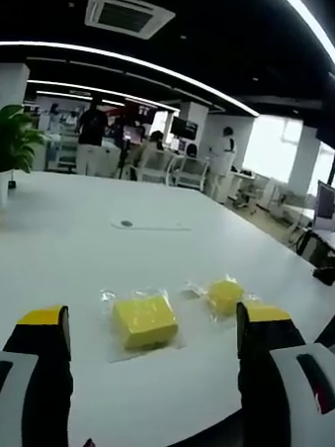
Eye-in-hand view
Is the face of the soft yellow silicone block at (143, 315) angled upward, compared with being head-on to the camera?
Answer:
Yep.
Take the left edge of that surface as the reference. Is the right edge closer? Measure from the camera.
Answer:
Nope.
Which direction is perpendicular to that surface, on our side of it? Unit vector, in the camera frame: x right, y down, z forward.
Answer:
(0.24, -0.90, -0.35)
